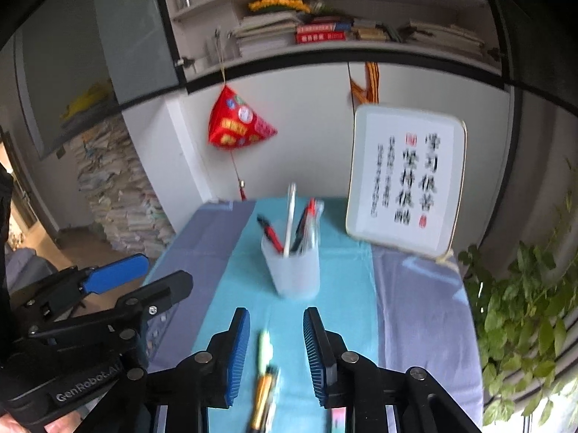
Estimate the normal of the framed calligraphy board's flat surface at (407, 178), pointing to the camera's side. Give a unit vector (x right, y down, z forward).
[-0.51, 0.16, -0.85]
